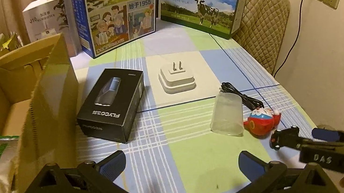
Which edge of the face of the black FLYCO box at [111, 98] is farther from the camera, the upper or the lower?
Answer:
Upper
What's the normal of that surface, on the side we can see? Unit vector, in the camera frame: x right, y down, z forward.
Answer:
x=0.07, y=-0.71, z=-0.70
